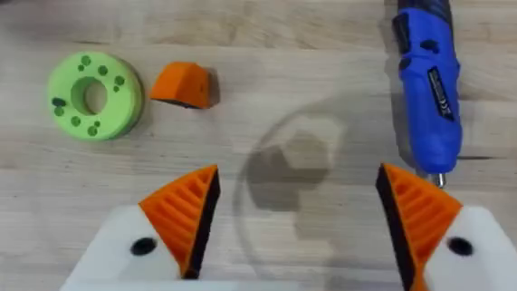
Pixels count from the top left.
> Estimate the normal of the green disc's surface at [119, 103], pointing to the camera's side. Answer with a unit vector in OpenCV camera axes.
[-0.14, 0.03, -0.99]
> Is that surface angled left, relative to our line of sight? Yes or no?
yes
